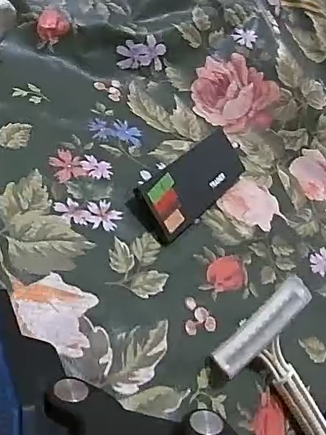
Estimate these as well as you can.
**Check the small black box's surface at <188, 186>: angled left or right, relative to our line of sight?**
Right

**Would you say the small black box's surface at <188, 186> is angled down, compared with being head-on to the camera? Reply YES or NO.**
NO

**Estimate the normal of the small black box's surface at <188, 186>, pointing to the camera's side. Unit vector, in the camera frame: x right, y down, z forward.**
(0.66, -0.30, -0.68)

